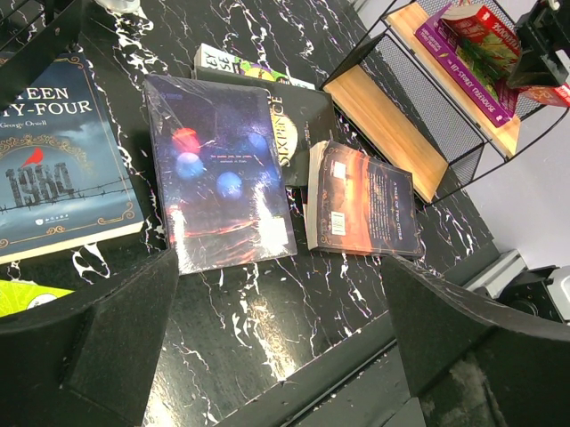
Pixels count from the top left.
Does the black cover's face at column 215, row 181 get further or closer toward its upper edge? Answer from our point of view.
Further
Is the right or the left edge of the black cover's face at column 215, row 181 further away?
The right edge
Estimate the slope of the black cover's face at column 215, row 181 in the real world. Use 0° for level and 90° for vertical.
12°
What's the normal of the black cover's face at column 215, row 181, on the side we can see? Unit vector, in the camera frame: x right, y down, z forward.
(0.53, -0.22, -0.82)
